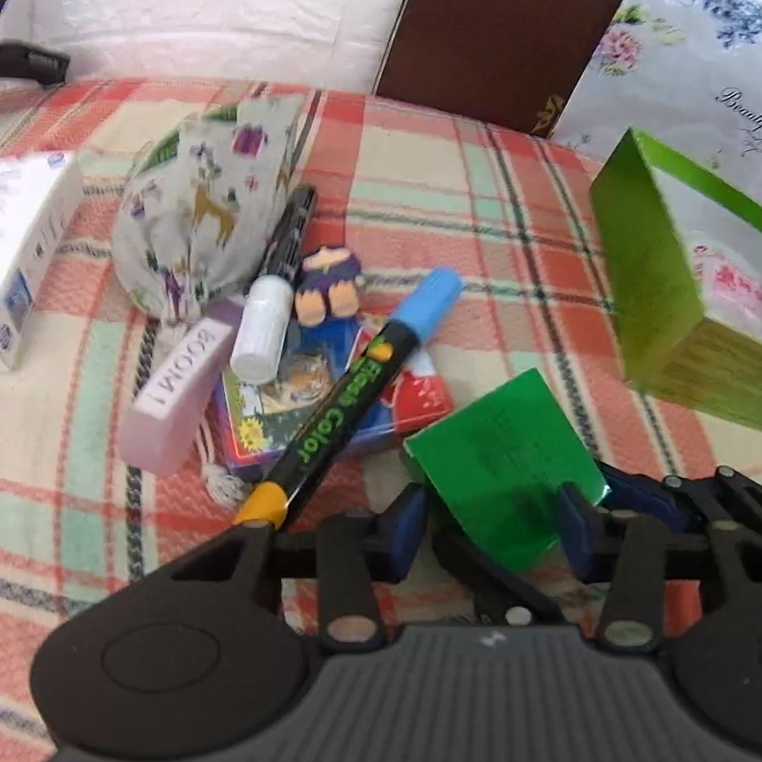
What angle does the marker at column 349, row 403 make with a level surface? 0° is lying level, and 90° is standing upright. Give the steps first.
Ends: lower column 251, row 537; upper column 455, row 273
Axis, upper to lower (right, down, forward): (-0.53, 0.68, -0.52)
Up: (0.20, -0.54, -0.82)
Result: 2°
